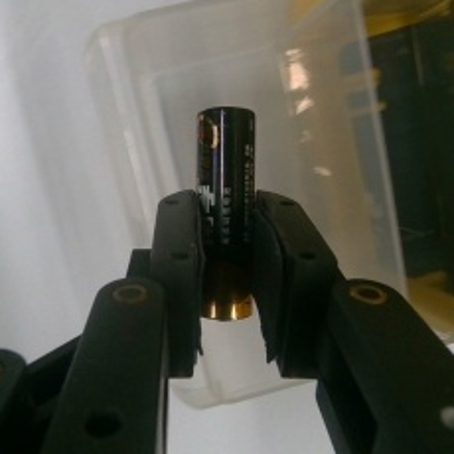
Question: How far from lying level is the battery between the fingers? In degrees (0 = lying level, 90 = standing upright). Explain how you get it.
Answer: Ends: lower [228, 318]; upper [224, 107]
Axis, upper to lower (right, down, forward): [0.02, 1.00, 0.07]
Up: [0.21, 0.16, -0.97]
Result: 5 degrees.

